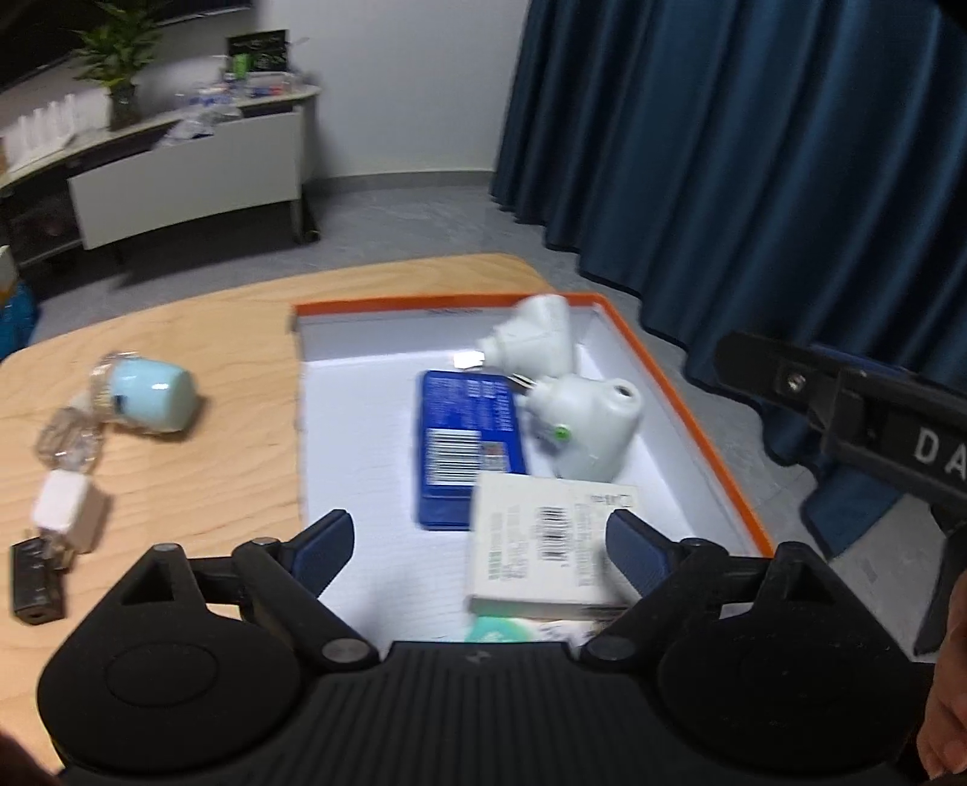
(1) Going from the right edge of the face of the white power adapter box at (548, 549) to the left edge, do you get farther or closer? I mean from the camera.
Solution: closer
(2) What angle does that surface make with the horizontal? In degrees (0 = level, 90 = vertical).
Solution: 2°
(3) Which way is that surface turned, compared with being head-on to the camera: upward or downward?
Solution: upward
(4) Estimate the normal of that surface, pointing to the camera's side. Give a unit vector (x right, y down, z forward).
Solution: (0.13, -0.68, -0.72)
